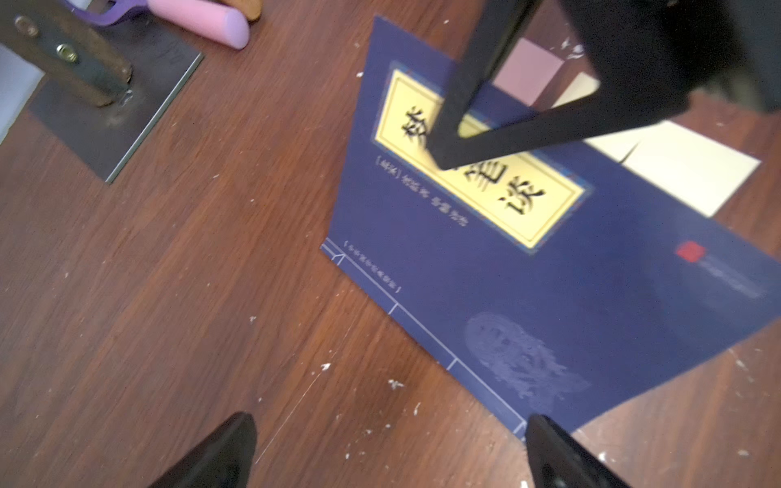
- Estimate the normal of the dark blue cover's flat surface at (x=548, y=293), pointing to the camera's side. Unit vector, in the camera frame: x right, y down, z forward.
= x=-0.56, y=0.36, z=-0.75
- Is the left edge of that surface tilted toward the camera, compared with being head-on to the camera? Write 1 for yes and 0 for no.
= 0
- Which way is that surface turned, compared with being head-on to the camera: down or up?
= Down
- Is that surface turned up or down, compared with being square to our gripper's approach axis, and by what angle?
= 1 degree down
